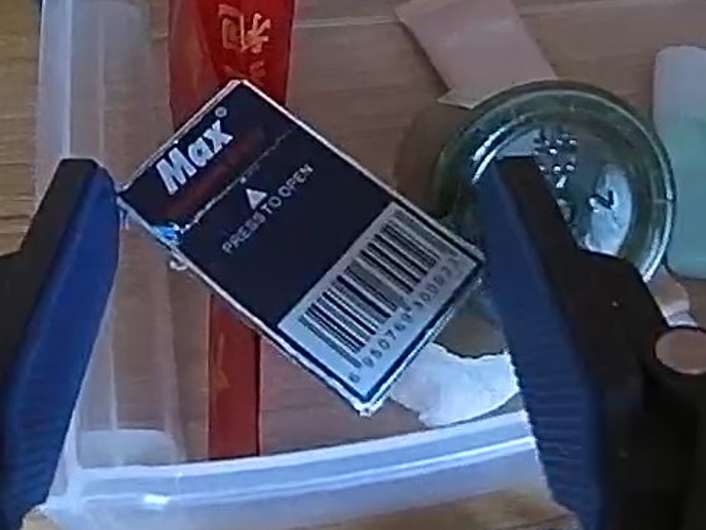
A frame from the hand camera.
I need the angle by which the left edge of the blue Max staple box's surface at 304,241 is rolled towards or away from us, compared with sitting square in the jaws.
5° away from us
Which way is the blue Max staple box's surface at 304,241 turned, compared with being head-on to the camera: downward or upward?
upward
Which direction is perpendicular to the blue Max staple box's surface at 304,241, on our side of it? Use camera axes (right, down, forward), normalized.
(-0.03, -0.34, -0.94)
